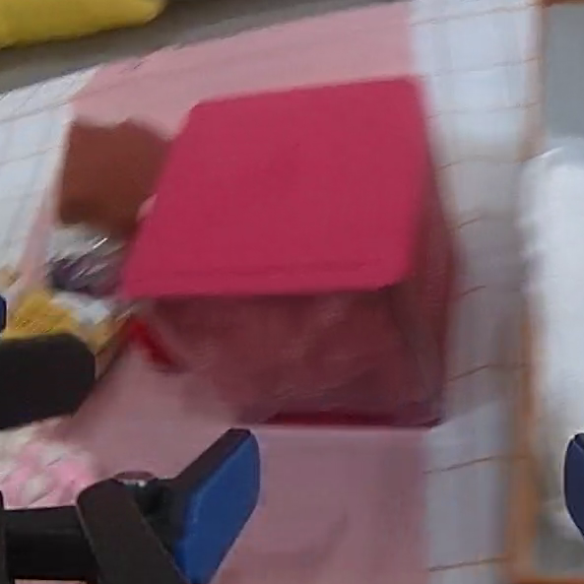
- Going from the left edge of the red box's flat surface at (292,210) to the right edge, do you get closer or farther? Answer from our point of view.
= closer
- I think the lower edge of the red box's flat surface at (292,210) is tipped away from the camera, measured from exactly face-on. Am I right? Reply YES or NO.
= NO
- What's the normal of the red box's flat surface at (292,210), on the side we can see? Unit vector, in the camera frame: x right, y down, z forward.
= [-0.31, -0.55, -0.78]
